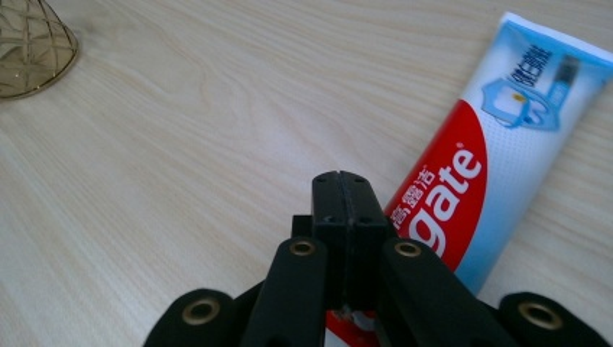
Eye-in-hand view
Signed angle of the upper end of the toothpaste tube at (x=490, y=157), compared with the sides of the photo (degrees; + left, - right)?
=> -31
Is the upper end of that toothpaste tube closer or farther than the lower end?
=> Farther.
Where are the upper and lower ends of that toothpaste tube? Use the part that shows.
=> (x=569, y=25) and (x=426, y=264)
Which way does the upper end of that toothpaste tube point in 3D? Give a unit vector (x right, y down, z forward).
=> (0.59, -0.77, 0.23)
